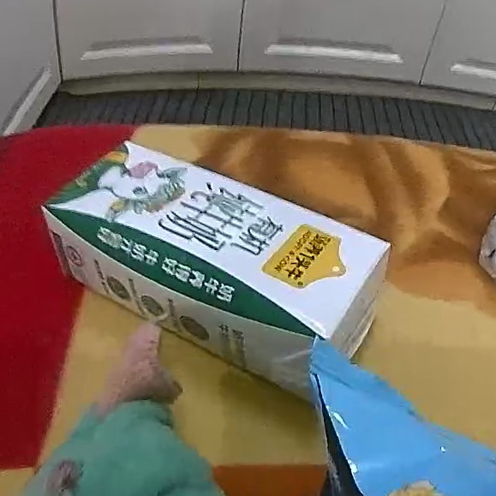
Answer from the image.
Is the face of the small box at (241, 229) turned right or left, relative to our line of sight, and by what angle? 0 degrees.
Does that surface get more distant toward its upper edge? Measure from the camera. Yes.
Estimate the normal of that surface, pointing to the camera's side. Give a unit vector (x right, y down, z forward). (0.01, -0.73, -0.68)
